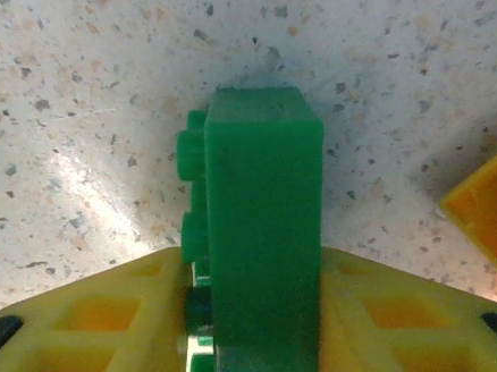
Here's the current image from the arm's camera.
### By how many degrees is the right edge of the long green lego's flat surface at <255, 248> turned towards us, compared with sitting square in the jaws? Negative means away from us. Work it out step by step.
Normal (right, down, forward): x=0.04, y=0.37, z=-0.93
Line between the fingertips: x=1.00, y=-0.01, z=0.00
Result: -2

